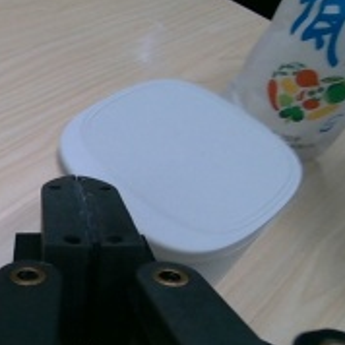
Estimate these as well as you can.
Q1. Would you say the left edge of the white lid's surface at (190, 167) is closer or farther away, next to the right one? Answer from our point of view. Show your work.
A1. Normal (right, down, forward): [0.34, -0.68, -0.65]
Result: Closer.

